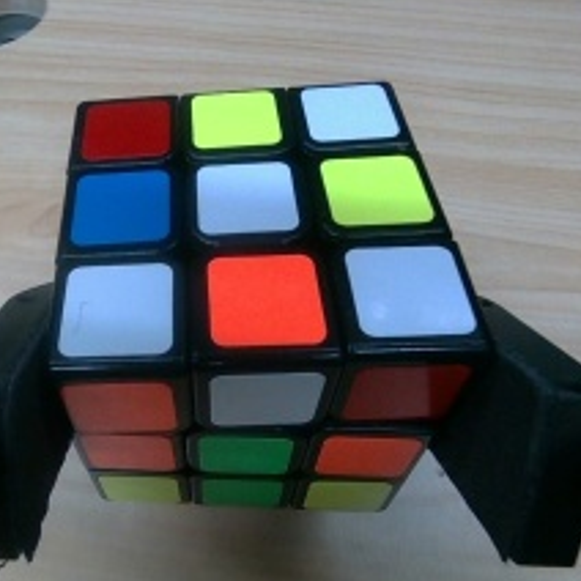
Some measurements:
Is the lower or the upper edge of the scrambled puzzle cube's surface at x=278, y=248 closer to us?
lower

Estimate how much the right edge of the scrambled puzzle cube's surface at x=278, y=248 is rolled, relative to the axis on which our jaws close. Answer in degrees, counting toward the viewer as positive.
4

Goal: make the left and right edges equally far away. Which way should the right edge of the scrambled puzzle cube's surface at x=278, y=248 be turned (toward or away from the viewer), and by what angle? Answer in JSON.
{"turn": "toward", "degrees": 5}

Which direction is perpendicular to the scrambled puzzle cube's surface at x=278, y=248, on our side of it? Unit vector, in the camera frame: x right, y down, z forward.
[0.09, -0.54, -0.84]

